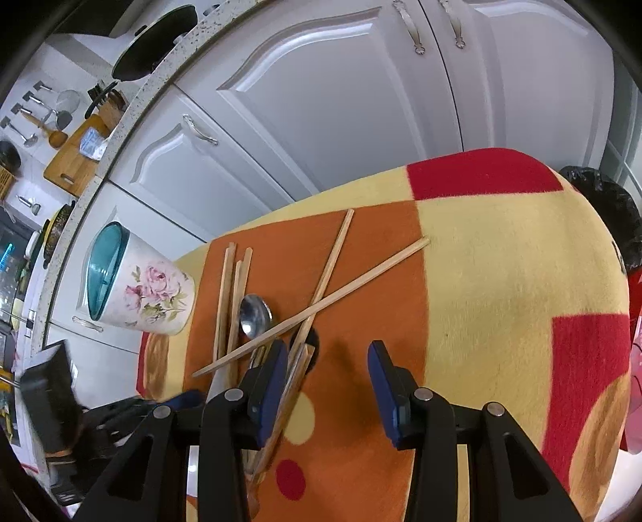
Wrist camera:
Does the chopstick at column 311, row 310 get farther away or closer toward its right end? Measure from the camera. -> closer
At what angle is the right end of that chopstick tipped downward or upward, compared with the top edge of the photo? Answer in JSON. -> {"direction": "up", "degrees": 31}
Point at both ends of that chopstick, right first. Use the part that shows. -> column 428, row 239 and column 193, row 378
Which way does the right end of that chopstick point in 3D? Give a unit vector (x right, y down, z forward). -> (0.83, -0.53, -0.19)
